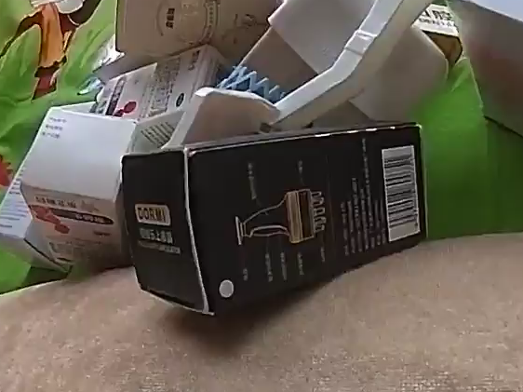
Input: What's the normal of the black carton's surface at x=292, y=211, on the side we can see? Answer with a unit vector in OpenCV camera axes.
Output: [0.57, 0.00, -0.82]
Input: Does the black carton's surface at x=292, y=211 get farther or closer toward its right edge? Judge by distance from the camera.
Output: Farther
